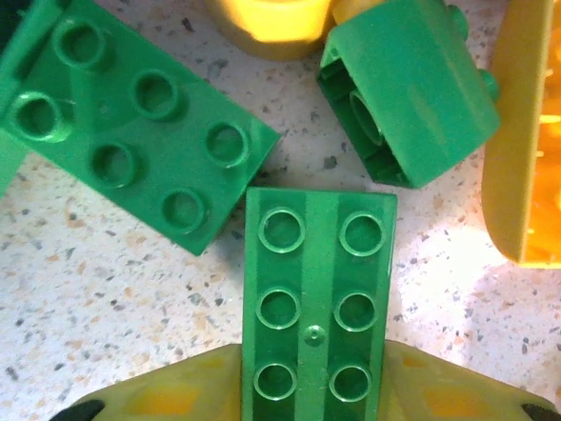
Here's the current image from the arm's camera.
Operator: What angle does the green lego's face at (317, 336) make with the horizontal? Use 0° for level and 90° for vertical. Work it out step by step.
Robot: Normal (right, down, forward): x=-0.03, y=0.12, z=-0.99
Up: x=-0.02, y=0.11, z=-0.99
Result: 1°
